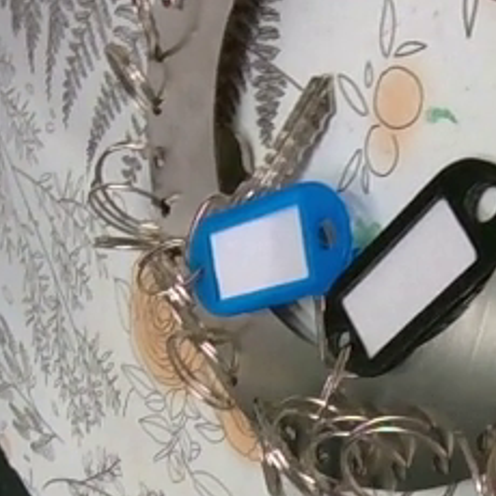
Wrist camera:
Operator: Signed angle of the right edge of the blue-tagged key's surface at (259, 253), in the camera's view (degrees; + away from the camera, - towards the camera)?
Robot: -50
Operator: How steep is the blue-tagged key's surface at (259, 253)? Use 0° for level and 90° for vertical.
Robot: 5°.
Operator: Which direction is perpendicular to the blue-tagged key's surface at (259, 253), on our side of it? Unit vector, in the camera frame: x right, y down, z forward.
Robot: x=-0.77, y=-0.05, z=-0.64
